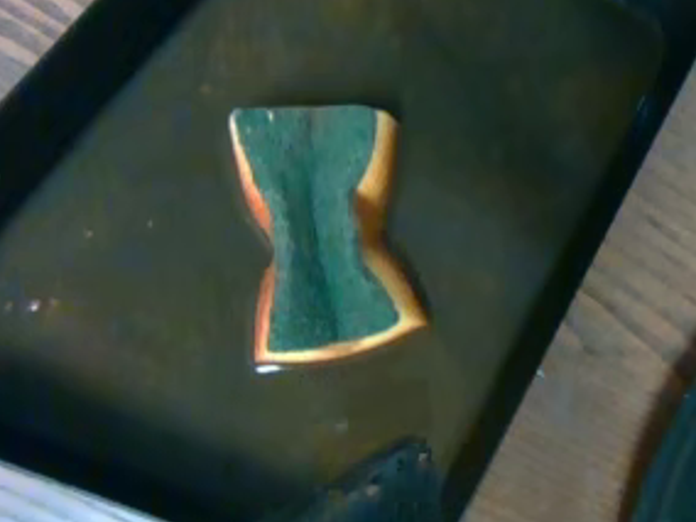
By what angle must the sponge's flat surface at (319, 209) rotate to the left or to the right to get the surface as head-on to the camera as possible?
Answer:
Turn it 2° to the right.
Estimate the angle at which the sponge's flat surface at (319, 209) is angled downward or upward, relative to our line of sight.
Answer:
13° upward.
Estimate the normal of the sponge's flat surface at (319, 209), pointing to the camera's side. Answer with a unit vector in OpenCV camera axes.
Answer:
(-0.01, -0.17, -0.99)
